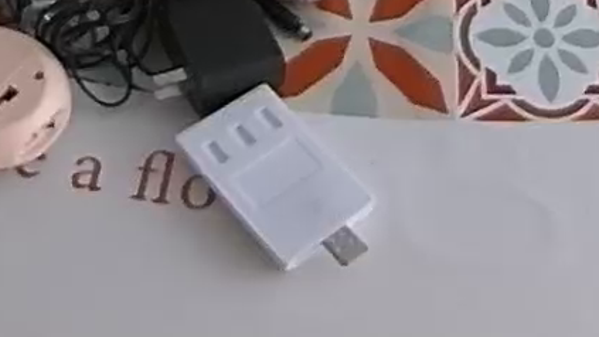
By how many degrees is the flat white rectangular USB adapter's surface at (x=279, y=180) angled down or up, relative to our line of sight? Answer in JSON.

{"direction": "up", "degrees": 24}

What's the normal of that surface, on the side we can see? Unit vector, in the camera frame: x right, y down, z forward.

(0.04, -0.42, -0.91)

